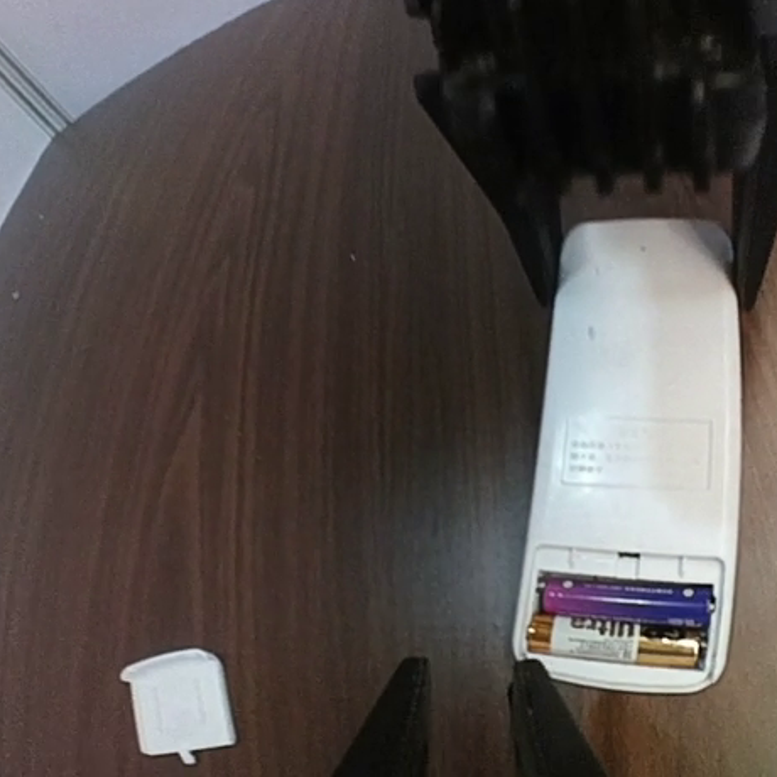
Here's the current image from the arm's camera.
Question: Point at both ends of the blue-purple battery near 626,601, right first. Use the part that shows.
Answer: 713,606 and 540,593

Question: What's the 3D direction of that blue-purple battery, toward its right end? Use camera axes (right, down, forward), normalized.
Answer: [0.90, 0.04, -0.43]

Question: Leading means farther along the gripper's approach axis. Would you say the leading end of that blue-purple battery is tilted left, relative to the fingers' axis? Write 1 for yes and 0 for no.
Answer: 1

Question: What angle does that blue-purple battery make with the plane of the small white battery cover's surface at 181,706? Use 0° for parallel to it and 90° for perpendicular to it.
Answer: 3 deg

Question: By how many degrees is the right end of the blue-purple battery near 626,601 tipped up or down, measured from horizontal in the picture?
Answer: 5 deg down

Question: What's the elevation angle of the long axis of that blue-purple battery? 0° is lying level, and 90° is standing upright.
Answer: 3 deg

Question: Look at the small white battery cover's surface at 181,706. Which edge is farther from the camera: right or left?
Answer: left

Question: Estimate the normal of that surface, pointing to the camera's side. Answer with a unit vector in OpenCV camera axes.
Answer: [-0.42, -0.42, -0.80]

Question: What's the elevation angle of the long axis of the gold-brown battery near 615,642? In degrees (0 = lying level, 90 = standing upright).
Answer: 3 deg

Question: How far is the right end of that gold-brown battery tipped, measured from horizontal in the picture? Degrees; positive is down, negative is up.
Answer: 5

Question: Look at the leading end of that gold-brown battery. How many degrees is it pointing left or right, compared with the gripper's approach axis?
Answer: 74 deg left

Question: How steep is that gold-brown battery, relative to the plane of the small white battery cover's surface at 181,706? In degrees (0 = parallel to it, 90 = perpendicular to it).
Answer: 3 deg

